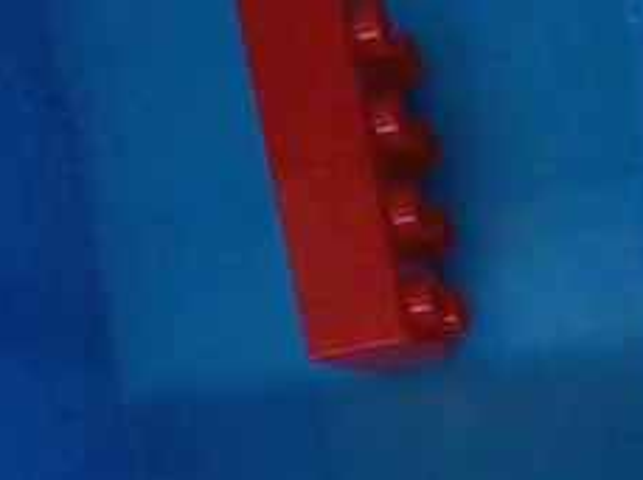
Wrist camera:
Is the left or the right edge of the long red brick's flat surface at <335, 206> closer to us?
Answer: the right edge
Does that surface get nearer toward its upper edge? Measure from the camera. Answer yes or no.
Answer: no
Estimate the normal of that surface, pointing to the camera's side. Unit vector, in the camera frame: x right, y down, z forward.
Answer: (-0.41, -0.17, -0.90)
